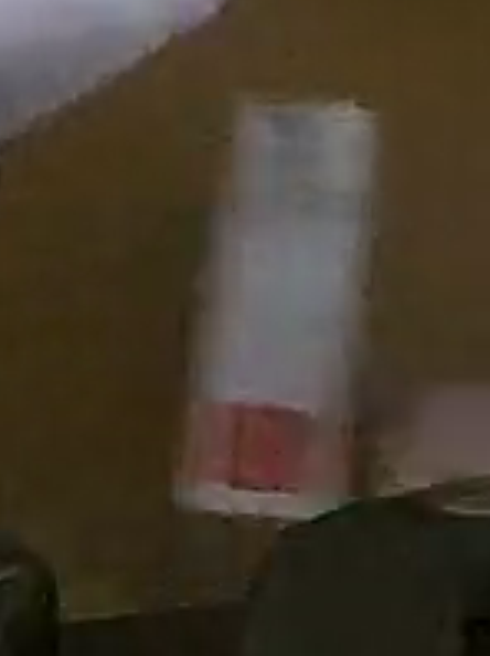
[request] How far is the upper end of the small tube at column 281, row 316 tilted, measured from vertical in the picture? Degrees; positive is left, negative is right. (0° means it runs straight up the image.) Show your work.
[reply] Ends: upper column 301, row 94; lower column 265, row 538
Result: -5
